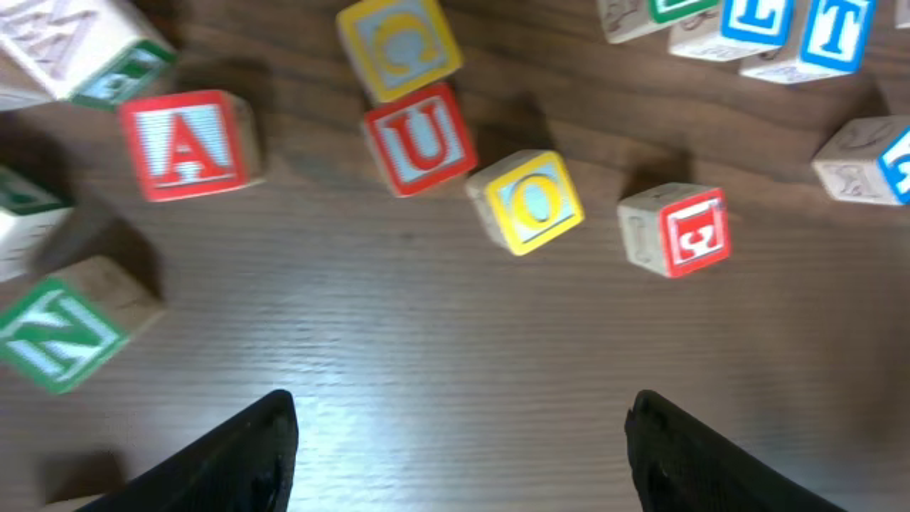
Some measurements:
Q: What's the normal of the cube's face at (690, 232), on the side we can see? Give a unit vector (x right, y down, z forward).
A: [0.21, 0.21, -0.95]
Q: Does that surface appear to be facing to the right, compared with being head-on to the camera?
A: Yes.
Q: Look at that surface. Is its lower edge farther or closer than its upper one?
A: Farther.
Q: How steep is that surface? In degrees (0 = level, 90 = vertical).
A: 0°.
